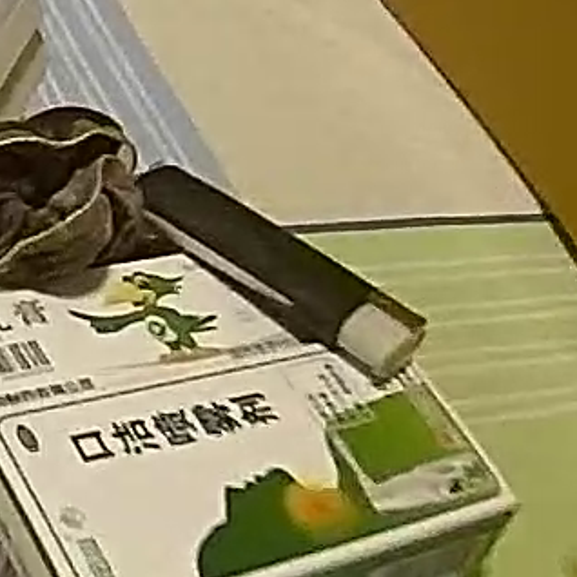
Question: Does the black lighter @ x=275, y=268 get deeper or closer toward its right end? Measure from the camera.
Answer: Closer

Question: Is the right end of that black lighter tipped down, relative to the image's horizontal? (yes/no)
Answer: Yes

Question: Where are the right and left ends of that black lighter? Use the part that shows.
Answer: x=410, y=361 and x=137, y=179

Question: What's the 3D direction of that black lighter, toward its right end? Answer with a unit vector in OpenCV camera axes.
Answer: [0.80, 0.51, -0.33]

